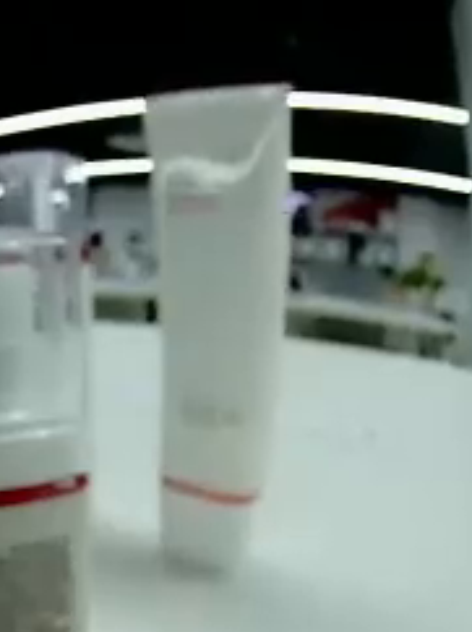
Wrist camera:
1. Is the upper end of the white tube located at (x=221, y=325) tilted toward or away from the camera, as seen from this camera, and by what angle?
3° toward
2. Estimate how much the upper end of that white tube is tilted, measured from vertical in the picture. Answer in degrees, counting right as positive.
1
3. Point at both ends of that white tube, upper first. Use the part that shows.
(x=211, y=83) and (x=205, y=569)
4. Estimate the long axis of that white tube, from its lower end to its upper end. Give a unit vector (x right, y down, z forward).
(0.04, -1.00, -0.03)
